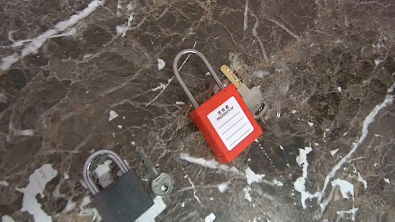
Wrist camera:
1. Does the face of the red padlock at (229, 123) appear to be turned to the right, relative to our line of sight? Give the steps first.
Normal (right, down, forward): x=0.28, y=-0.15, z=-0.95
Result: yes
